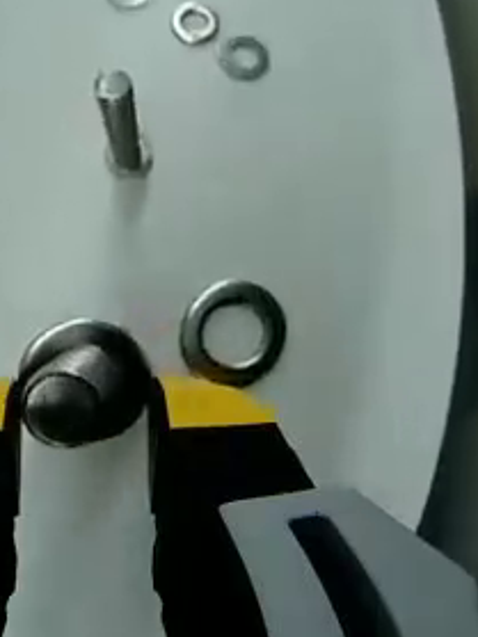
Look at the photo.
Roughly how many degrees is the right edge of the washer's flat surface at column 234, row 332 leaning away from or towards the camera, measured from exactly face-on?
Away from the camera by 9°
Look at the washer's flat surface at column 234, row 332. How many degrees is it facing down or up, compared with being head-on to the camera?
Down by 2°
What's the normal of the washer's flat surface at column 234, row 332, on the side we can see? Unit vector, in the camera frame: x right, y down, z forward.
(0.17, 0.01, -0.99)
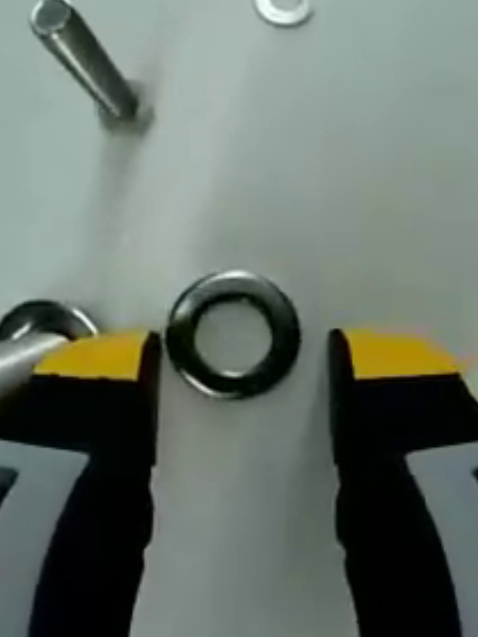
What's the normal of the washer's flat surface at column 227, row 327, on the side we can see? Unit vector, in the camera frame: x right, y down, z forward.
(-0.01, 0.15, -0.99)
